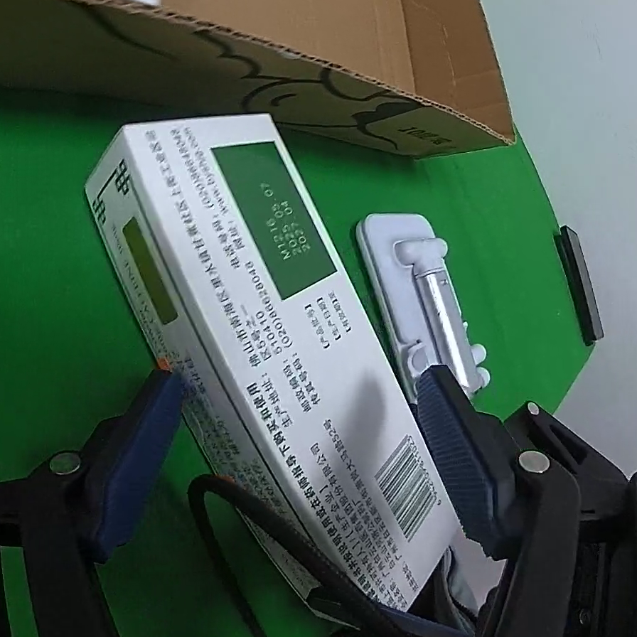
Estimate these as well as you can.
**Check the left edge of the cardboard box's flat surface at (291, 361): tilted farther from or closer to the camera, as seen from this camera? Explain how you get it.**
Normal (right, down, forward): [0.68, -0.21, -0.71]
Result: closer

